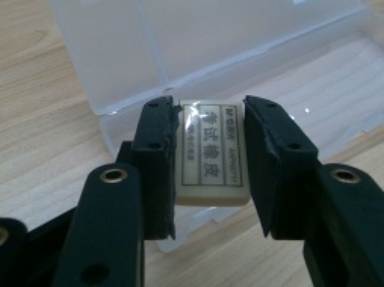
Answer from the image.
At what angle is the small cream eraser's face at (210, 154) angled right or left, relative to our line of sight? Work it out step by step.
Normal (right, down, forward): (0.10, -0.49, -0.86)
Result: 9 degrees right

